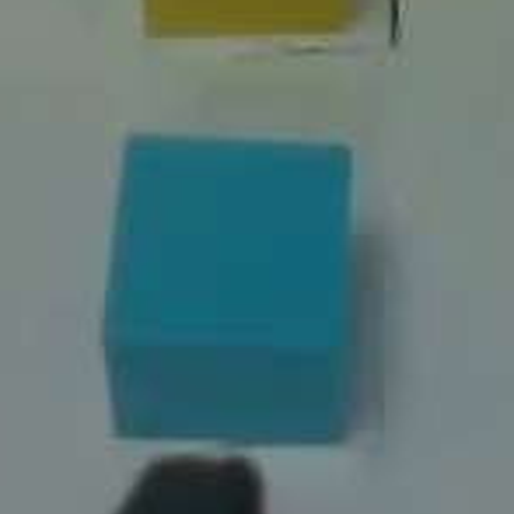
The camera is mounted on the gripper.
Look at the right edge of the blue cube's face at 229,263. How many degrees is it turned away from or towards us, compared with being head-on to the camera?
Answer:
Towards us by 1 degree
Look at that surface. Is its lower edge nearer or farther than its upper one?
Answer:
Nearer
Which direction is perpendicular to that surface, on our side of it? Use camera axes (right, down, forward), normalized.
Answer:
(0.00, -0.46, -0.89)
